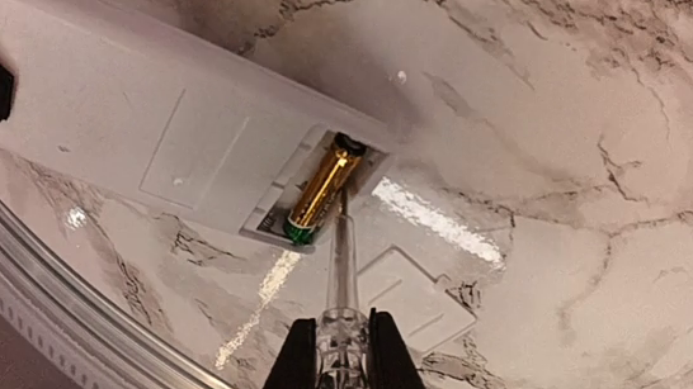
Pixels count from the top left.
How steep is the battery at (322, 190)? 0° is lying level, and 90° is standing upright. 4°
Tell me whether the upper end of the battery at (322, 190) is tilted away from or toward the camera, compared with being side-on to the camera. toward
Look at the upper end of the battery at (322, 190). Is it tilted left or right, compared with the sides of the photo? right
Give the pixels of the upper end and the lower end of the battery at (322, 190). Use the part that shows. (353, 139) and (291, 241)
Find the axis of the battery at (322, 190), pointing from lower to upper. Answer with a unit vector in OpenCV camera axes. [0.46, -0.72, -0.52]
